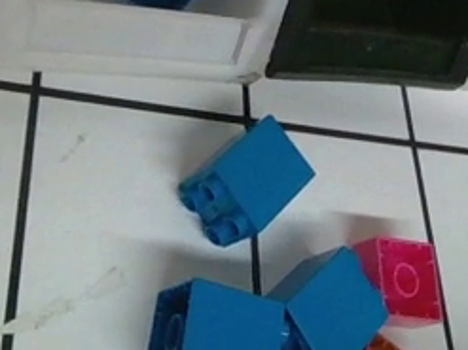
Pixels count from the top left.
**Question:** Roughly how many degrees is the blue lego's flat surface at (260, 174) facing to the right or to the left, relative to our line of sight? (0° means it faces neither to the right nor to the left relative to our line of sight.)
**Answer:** right by 31°

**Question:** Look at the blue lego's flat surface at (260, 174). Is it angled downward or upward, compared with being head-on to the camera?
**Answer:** up

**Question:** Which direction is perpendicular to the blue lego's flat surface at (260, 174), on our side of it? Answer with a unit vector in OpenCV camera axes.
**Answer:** [0.47, -0.25, -0.85]

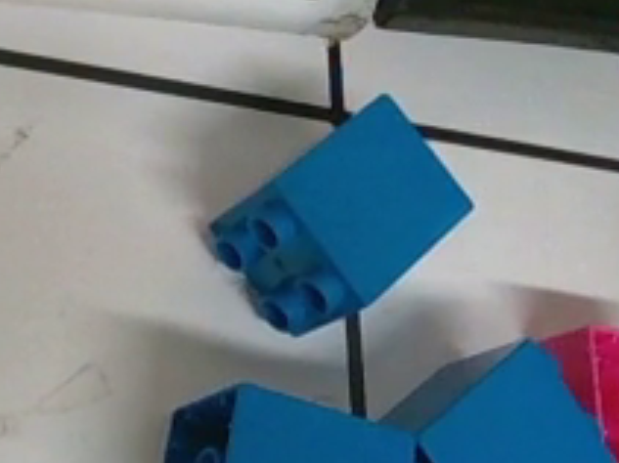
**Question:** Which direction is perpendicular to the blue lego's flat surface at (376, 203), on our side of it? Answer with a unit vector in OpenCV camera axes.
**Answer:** [0.48, -0.28, -0.83]

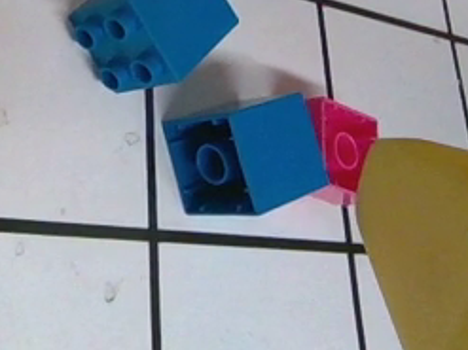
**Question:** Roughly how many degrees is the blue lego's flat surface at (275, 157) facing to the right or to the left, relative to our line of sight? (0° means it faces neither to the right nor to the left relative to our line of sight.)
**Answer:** right by 50°

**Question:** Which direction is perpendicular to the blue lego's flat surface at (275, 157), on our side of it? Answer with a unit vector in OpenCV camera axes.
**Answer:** [0.73, -0.08, -0.68]

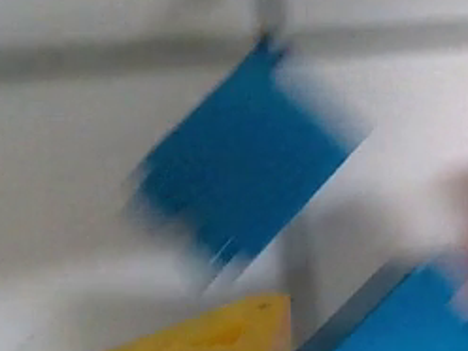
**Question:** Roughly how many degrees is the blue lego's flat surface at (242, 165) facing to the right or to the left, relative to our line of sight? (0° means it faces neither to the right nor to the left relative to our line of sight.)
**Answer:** right by 2°

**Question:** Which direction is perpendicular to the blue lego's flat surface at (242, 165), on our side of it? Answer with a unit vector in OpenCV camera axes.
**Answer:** [0.03, -0.09, -1.00]

